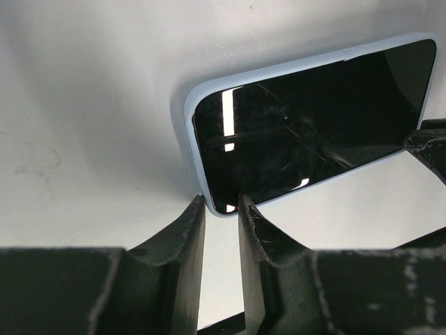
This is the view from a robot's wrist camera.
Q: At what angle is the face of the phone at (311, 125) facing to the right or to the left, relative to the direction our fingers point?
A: 22° right
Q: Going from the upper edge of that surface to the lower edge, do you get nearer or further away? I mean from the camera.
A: Further away
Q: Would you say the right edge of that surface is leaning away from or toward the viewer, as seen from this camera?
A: Away
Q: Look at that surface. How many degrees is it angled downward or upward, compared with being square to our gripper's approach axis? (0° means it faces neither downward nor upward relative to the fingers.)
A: 21° up
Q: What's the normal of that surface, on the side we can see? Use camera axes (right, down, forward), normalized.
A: (0.35, 0.47, -0.81)
